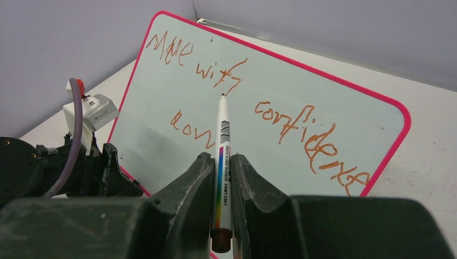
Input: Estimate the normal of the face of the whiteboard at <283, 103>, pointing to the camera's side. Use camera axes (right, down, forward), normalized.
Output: (-0.47, -0.02, -0.88)
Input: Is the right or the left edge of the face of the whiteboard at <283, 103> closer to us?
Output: The right edge.
